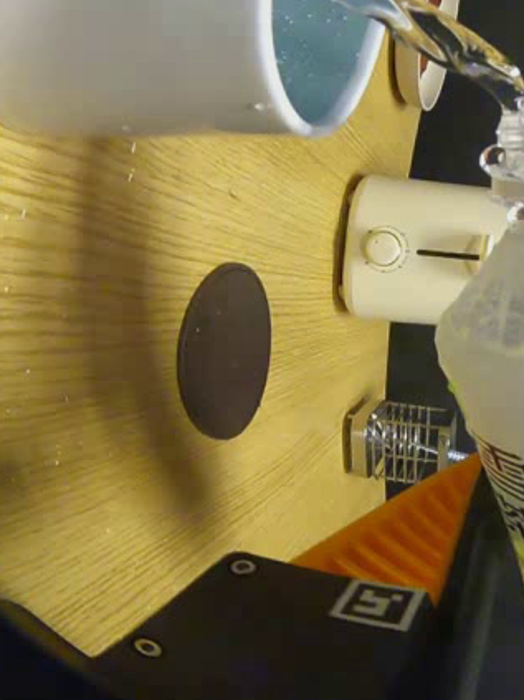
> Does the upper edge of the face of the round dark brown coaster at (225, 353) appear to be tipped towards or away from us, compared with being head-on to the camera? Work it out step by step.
Normal (right, down, forward): (0.89, 0.12, -0.44)
Result: Towards.
